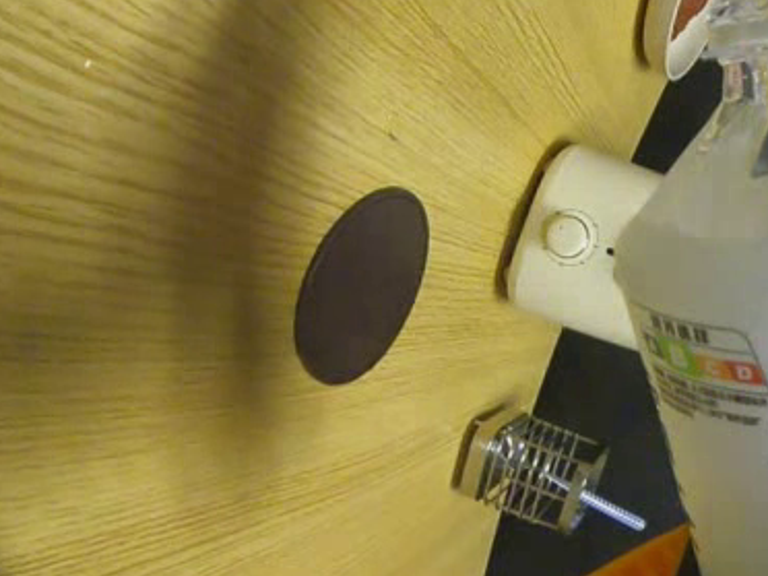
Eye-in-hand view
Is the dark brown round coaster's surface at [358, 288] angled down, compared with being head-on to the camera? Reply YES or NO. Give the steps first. Normal (right, down, forward): (0.81, 0.34, -0.48)
Result: YES
